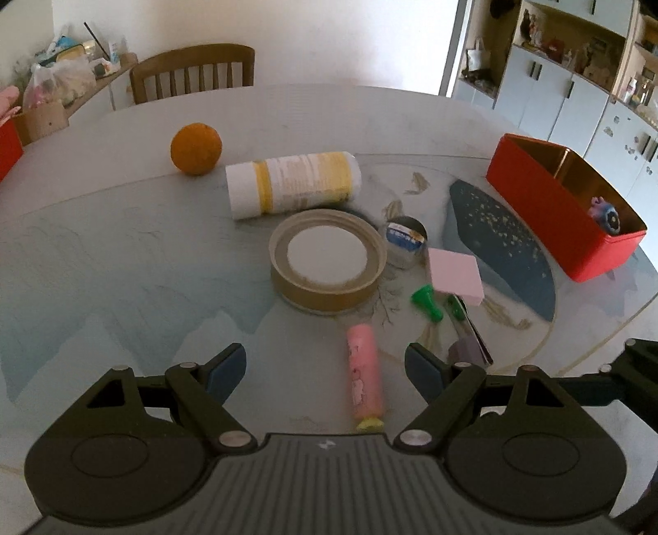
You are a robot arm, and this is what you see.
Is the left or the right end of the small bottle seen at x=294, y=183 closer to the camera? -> Left
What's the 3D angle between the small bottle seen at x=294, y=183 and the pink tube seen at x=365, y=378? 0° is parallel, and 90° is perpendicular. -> 73 degrees
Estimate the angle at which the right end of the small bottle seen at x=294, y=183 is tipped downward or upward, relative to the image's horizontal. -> Up by 12 degrees
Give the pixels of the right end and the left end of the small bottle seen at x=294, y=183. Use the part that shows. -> x=360, y=171 and x=228, y=198
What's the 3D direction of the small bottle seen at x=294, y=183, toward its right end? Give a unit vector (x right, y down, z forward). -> (0.94, -0.26, 0.24)
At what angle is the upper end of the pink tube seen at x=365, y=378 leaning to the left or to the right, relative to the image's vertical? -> Left by 6 degrees
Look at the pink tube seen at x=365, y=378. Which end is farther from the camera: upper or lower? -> Upper
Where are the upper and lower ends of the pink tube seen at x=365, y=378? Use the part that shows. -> x=359, y=324 and x=371, y=432
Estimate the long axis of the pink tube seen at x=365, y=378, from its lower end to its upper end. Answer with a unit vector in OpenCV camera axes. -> (-0.06, -0.81, 0.58)
